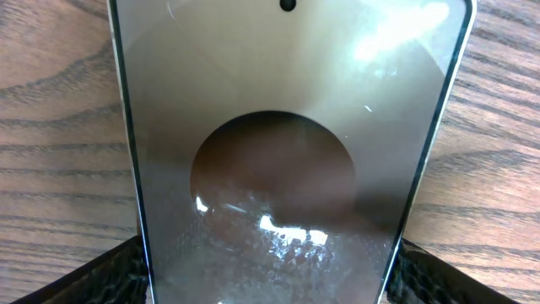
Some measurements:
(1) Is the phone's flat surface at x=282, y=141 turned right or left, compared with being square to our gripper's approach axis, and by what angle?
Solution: Left by 1°
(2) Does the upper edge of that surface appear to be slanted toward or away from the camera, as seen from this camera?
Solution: Toward
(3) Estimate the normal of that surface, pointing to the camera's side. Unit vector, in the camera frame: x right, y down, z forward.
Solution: x=-0.02, y=0.35, z=-0.94
